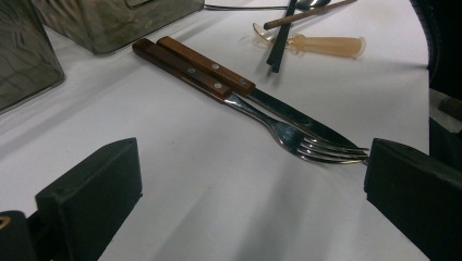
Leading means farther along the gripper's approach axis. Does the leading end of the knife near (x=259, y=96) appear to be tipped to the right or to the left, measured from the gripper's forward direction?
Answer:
left
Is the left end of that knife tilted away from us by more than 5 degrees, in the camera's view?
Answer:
yes
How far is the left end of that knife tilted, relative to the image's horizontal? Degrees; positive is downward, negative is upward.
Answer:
-30
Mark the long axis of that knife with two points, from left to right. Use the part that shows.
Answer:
(x=159, y=37) and (x=361, y=156)
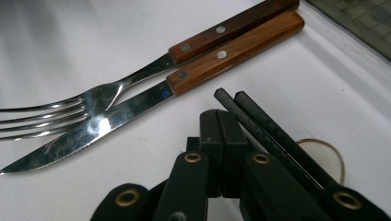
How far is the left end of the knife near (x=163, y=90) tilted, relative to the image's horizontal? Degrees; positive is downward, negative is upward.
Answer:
28
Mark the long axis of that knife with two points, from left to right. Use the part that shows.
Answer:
(x=3, y=177) and (x=301, y=16)
